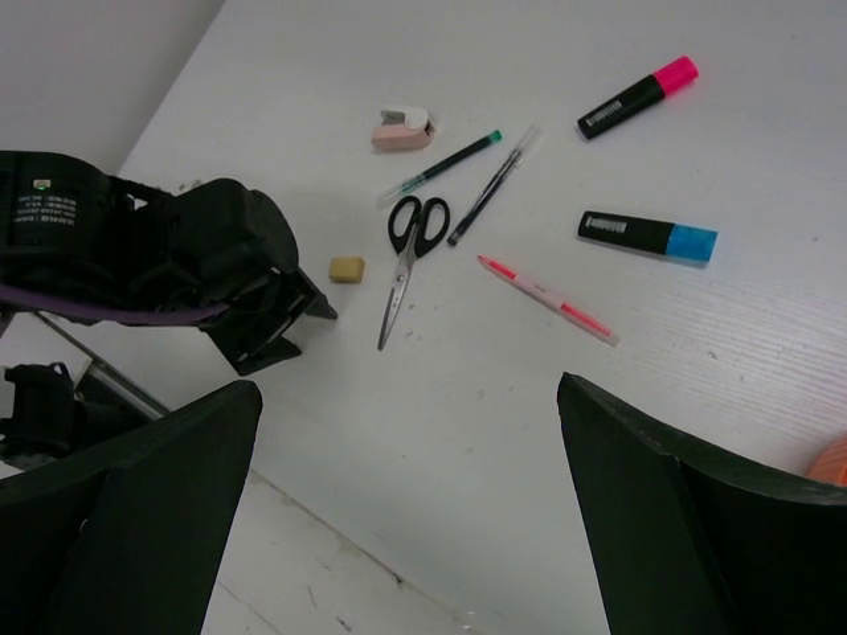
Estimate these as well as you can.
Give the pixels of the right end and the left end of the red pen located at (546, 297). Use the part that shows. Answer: (618, 341) and (478, 256)
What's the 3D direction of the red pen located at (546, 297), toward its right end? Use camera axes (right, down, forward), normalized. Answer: x=0.72, y=0.51, z=-0.47
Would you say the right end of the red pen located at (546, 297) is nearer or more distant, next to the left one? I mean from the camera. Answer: Nearer
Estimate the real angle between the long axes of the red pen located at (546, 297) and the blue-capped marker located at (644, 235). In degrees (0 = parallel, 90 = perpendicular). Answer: 16 degrees
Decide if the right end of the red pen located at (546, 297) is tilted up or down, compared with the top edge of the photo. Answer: Down
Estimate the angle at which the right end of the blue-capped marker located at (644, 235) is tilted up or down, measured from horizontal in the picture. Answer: Down by 10 degrees
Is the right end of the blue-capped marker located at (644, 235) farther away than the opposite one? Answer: No
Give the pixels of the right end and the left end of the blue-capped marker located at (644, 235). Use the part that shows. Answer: (714, 247) and (579, 223)
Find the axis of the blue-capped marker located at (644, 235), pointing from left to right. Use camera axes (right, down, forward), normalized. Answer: x=0.82, y=0.26, z=-0.51
